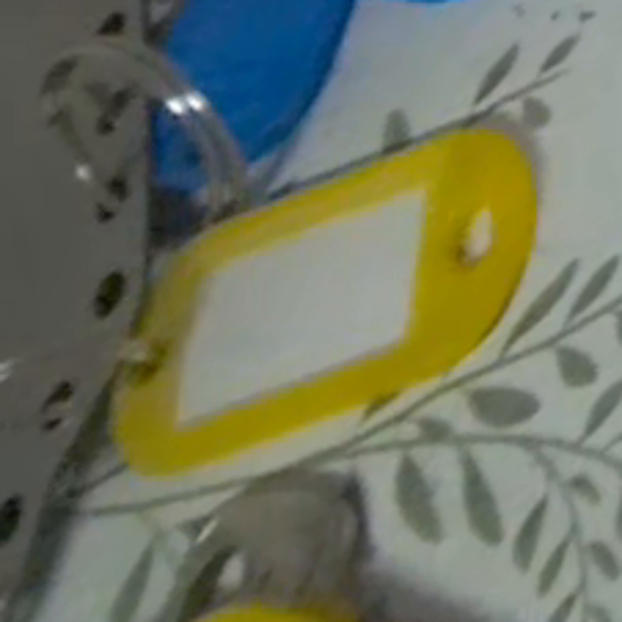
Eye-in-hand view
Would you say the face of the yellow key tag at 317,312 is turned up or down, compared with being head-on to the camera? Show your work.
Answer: Normal (right, down, forward): x=-0.81, y=-0.10, z=-0.58
Result: Up.
